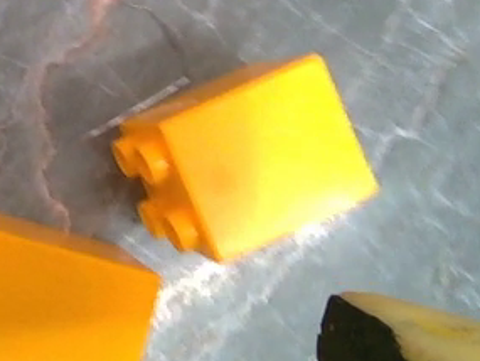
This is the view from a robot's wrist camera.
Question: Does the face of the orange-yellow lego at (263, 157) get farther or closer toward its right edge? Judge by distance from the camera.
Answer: Farther

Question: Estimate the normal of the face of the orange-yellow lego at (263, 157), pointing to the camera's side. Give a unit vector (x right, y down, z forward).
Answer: x=0.40, y=0.07, z=-0.91

